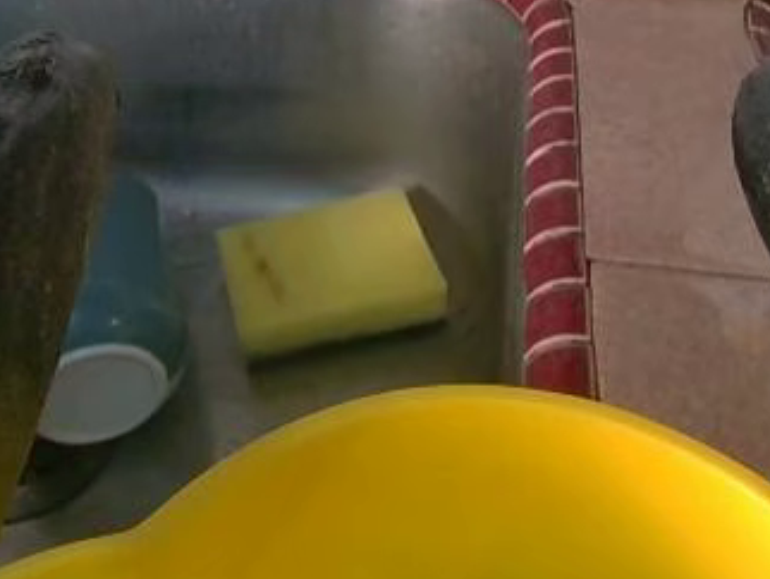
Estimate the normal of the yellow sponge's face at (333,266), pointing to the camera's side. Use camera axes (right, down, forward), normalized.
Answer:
(-0.04, -0.62, -0.78)
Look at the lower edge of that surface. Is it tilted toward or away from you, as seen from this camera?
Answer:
Toward.
